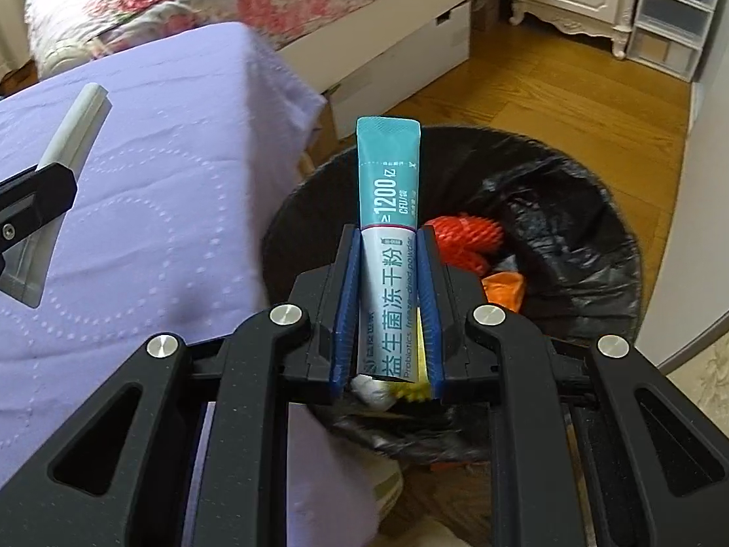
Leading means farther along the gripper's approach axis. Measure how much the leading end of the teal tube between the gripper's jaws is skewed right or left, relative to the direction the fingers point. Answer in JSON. {"direction": "none", "degrees": 0}
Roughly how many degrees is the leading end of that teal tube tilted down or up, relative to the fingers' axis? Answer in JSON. {"direction": "up", "degrees": 36}
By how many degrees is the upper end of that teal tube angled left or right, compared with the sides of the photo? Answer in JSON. {"direction": "none", "degrees": 0}
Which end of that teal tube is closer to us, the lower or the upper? the lower end
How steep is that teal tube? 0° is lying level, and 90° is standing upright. 9 degrees
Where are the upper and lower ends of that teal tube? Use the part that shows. (387, 117) and (388, 382)
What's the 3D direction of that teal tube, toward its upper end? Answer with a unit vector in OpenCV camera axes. [0.03, -0.94, 0.34]
